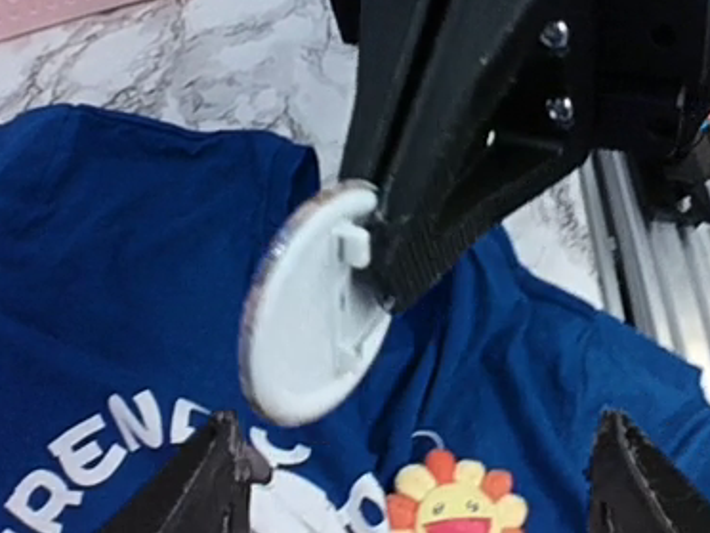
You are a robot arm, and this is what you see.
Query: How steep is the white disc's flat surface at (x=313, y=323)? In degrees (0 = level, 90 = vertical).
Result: 64 deg
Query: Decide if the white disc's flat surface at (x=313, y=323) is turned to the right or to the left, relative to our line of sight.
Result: Right
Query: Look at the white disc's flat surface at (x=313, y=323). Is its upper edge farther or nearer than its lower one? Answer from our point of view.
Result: Nearer
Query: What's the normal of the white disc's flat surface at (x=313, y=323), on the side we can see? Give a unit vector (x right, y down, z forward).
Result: [0.77, 0.30, -0.56]
